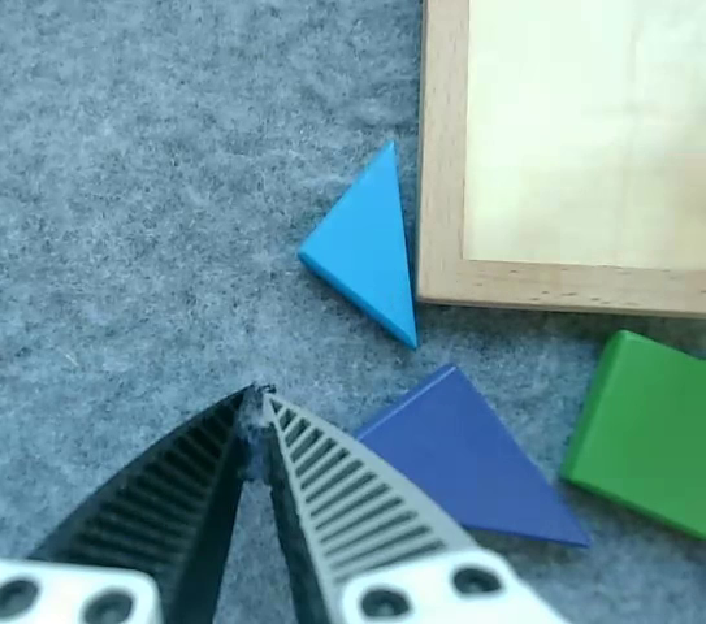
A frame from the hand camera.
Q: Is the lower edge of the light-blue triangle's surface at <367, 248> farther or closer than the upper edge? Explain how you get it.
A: Normal (right, down, forward): [0.02, -0.14, -0.99]
Result: closer
